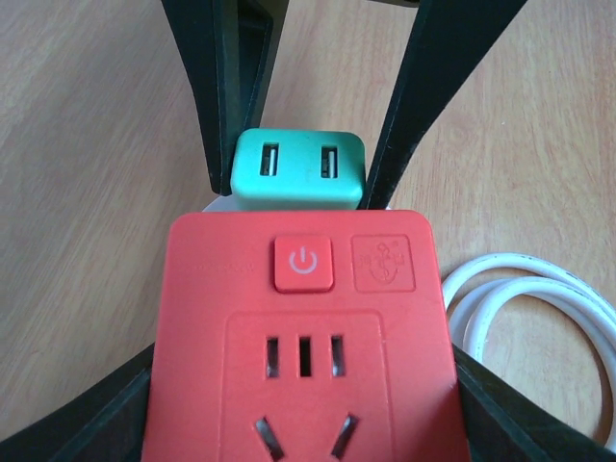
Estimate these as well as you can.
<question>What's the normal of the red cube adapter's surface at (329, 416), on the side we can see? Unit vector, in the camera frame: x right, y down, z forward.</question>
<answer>(0.04, -0.39, -0.92)</answer>
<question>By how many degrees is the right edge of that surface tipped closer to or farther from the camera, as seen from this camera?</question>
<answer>5° farther from the camera</answer>
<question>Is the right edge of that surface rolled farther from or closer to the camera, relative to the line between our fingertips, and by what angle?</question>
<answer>2° farther from the camera</answer>
